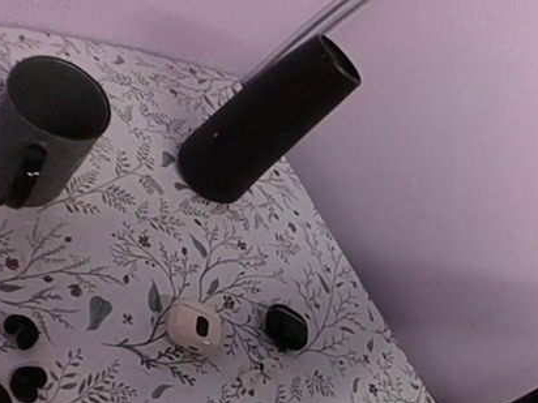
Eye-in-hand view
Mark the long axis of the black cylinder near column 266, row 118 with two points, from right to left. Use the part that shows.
column 343, row 52 and column 194, row 190
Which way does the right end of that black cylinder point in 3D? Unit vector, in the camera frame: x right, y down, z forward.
[0.68, -0.60, -0.42]
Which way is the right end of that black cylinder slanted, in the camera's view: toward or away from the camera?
Toward.
